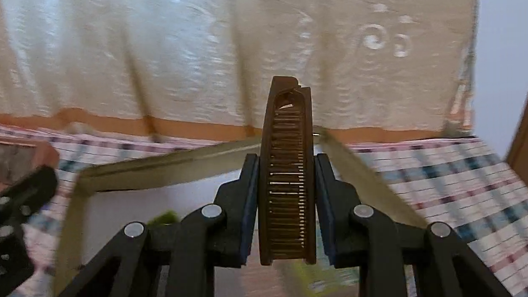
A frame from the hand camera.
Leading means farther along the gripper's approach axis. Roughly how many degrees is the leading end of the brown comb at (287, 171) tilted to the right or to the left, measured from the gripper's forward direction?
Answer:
Right by 1 degree
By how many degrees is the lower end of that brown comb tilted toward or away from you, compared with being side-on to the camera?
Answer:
Toward by 26 degrees
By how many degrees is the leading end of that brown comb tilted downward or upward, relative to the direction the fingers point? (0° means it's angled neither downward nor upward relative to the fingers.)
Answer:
Up by 36 degrees
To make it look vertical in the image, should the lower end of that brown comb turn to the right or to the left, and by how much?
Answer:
Turn it right by 1 degree
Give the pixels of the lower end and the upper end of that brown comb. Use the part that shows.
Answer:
(286, 265) and (288, 76)
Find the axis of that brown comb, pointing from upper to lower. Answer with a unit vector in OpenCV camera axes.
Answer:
[-0.06, 0.88, -0.46]
